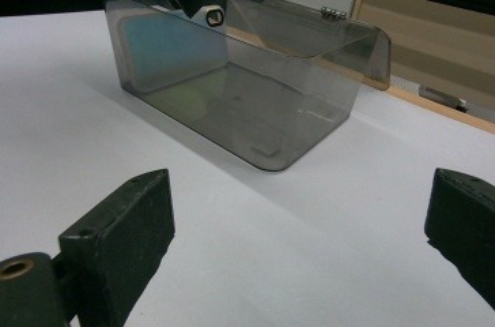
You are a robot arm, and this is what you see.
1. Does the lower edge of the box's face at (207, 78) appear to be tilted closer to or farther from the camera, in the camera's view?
Farther.
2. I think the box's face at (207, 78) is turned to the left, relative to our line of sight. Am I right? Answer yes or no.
Yes.
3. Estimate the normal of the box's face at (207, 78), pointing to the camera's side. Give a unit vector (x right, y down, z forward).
x=-0.63, y=0.47, z=-0.62
